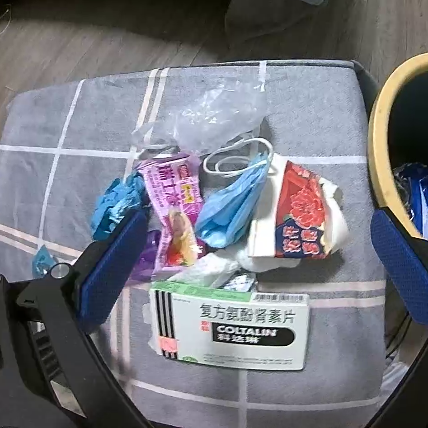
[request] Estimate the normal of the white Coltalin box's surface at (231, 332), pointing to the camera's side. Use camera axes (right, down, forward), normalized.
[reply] [-0.26, 0.13, -0.96]
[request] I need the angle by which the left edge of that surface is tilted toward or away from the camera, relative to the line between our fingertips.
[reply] away from the camera by 6 degrees
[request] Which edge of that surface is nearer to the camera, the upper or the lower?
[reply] the upper edge
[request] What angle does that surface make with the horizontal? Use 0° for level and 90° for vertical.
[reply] 16 degrees
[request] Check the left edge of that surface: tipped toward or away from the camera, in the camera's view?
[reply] away from the camera
